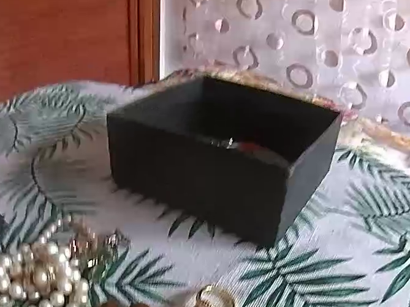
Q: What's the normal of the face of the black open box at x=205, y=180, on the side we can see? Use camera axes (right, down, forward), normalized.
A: x=-0.52, y=0.37, z=-0.77
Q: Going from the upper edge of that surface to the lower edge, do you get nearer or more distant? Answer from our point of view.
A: more distant
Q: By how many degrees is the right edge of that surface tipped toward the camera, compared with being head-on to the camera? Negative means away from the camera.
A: 35
